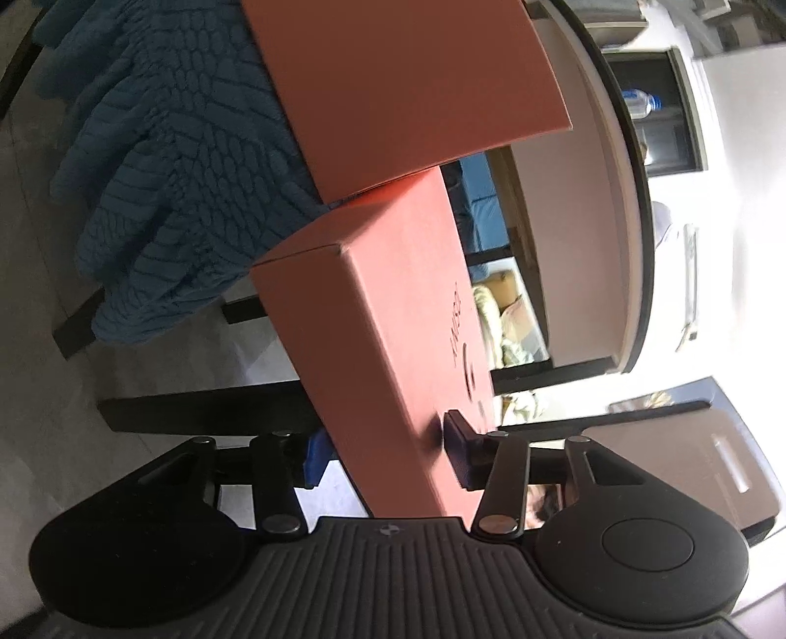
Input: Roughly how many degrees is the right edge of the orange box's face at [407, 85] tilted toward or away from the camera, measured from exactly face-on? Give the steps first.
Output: Normal (right, down, forward): [-0.20, 0.46, -0.87]
Result: 9 degrees toward.
